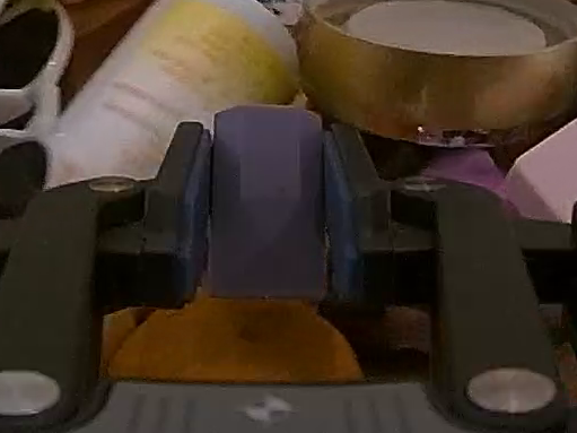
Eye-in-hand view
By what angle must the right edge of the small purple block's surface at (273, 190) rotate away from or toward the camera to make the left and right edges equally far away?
Turn it toward the camera by 1 degree

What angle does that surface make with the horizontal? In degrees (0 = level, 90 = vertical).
19 degrees

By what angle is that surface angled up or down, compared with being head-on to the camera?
Up by 6 degrees

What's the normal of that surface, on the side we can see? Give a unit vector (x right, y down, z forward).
x=0.04, y=-0.07, z=-1.00

